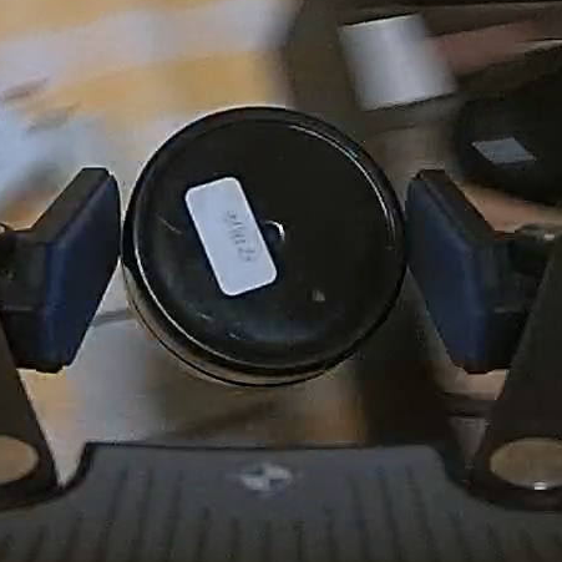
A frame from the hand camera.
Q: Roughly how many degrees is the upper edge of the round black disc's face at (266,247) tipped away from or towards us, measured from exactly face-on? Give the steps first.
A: Normal (right, down, forward): (0.01, -0.14, -0.99)
Result: Away by 10 degrees
